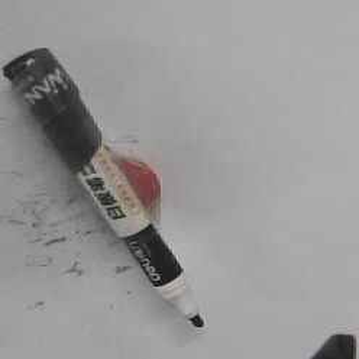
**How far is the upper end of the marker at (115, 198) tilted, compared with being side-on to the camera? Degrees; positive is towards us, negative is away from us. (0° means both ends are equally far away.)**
17

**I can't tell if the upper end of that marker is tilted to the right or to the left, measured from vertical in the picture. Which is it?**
left

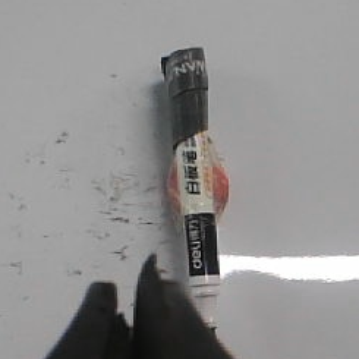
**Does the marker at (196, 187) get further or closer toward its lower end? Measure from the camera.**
closer

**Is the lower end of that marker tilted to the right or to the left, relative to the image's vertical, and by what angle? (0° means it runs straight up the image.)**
5° right

